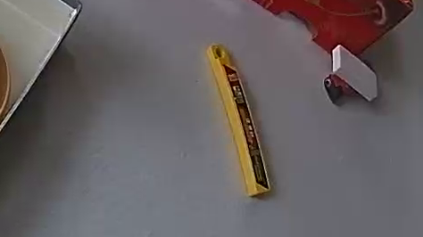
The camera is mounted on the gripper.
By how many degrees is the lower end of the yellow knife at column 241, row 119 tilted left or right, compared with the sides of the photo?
17 degrees right
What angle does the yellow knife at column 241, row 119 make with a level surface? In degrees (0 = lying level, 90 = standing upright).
1 degree
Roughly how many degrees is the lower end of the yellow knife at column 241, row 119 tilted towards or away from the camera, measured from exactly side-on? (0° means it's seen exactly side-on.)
14 degrees towards the camera
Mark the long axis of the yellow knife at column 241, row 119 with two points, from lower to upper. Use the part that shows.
column 261, row 197 and column 215, row 43
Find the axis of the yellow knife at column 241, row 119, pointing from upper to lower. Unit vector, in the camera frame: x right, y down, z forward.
[0.31, 0.92, -0.25]
